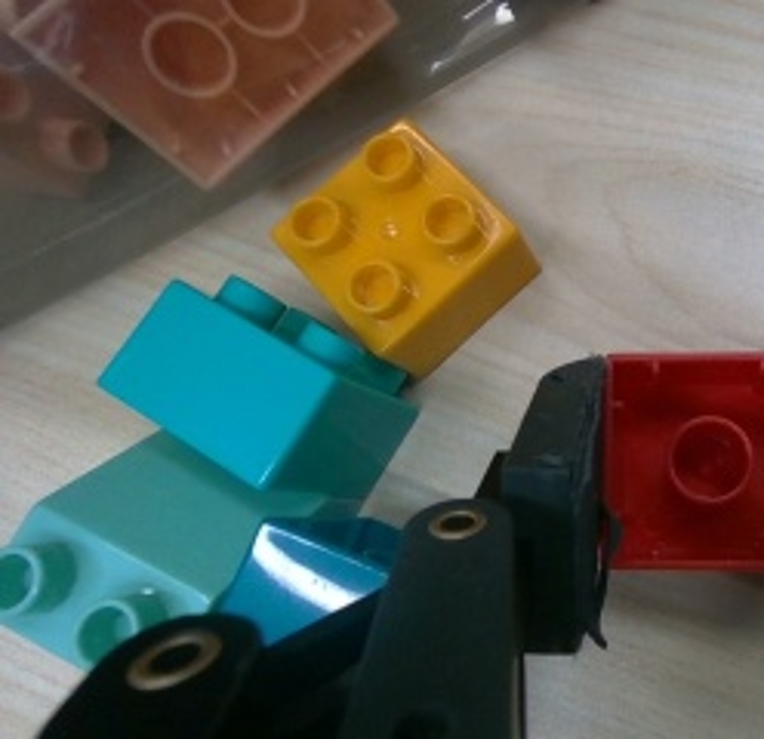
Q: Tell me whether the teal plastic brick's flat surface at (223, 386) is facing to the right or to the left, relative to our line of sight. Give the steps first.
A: Normal (right, down, forward): (-0.41, -0.20, -0.89)
Result: to the left
